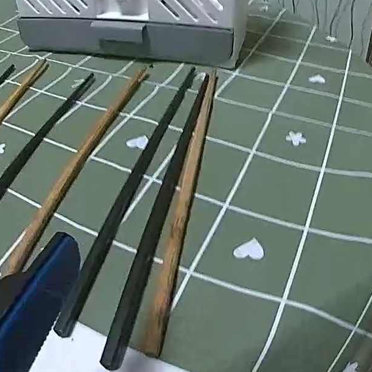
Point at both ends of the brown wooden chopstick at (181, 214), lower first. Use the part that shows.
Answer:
(150, 356) and (215, 72)
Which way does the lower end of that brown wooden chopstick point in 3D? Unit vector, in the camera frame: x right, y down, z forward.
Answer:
x=-0.17, y=0.73, z=-0.66
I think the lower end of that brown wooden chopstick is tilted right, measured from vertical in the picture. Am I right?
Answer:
no
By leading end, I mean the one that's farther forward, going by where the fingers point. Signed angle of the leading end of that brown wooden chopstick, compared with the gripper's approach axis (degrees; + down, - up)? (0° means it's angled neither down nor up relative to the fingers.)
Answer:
-24
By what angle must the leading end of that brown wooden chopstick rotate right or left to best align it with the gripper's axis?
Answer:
turn it left by 6°
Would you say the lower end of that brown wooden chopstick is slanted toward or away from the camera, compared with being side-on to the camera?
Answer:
toward the camera
